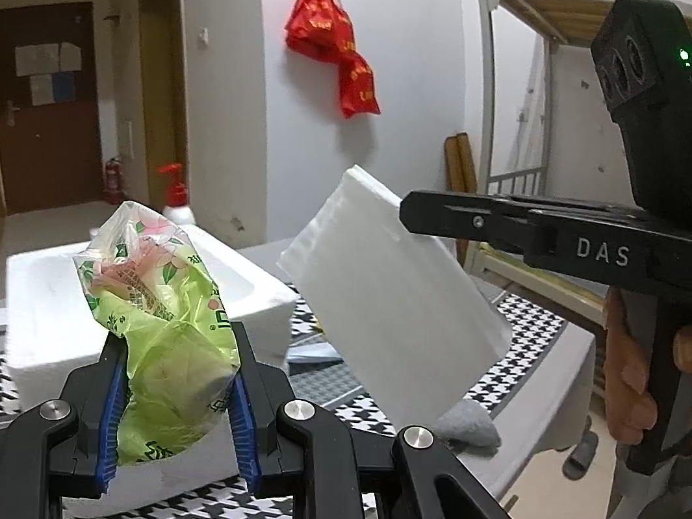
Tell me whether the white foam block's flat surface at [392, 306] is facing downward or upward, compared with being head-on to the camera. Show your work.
Normal (right, down, forward): x=-0.41, y=0.18, z=-0.89
Result: down

